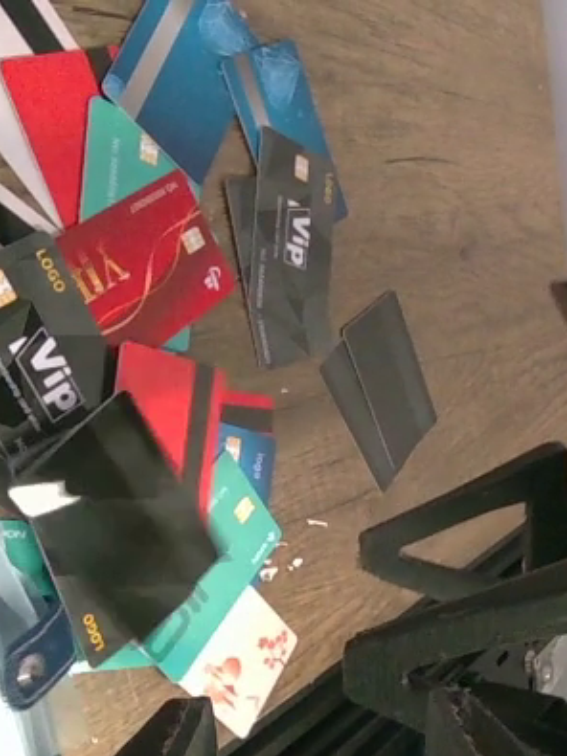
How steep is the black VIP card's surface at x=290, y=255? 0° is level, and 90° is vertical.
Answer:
1°
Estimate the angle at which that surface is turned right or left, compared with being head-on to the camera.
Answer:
right by 49°
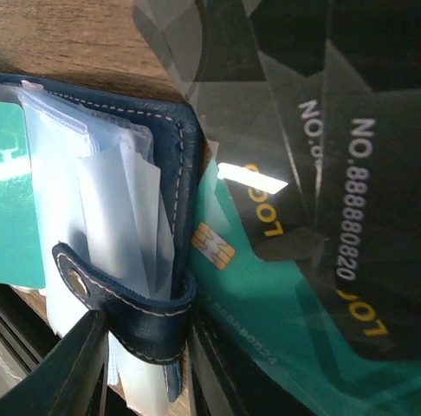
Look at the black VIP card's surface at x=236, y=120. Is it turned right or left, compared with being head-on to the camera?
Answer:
left
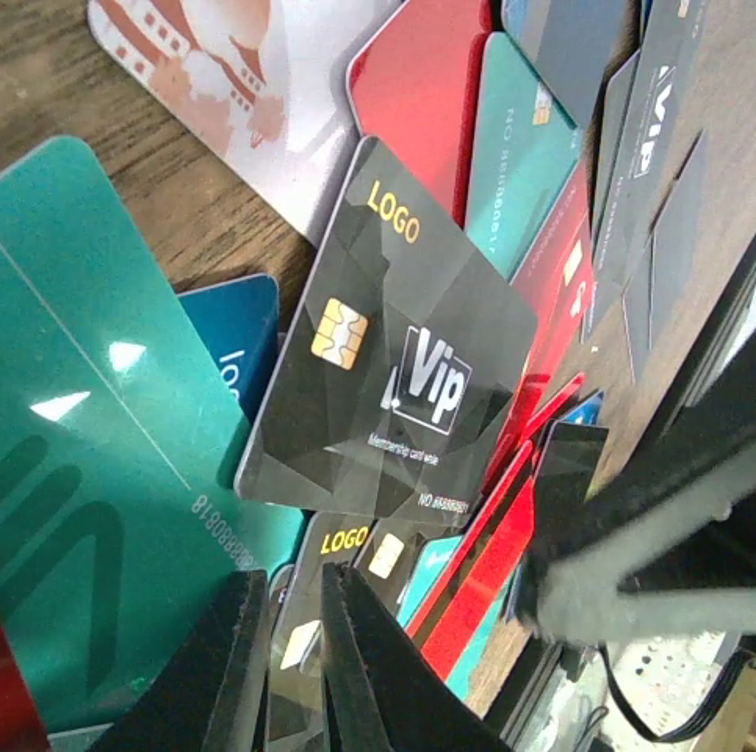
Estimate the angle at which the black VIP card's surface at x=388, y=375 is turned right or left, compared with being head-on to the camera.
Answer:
right by 58°
